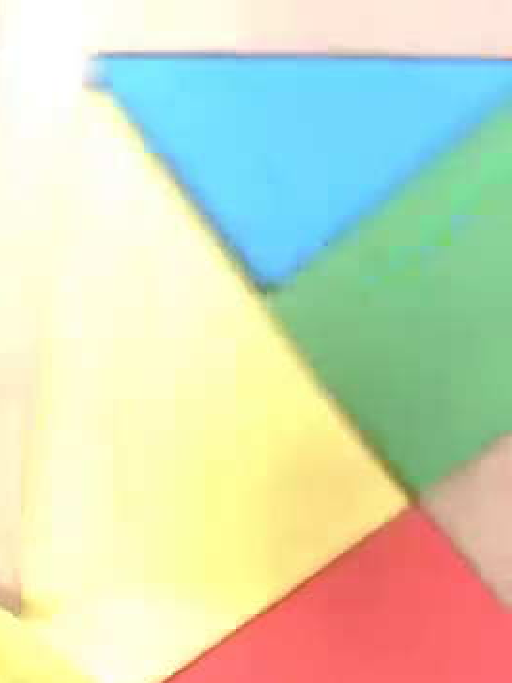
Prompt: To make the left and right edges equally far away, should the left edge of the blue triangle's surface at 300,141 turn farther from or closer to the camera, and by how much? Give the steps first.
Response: Normal (right, down, forward): [0.36, 0.29, -0.89]
Result: turn it farther from the camera by 23 degrees

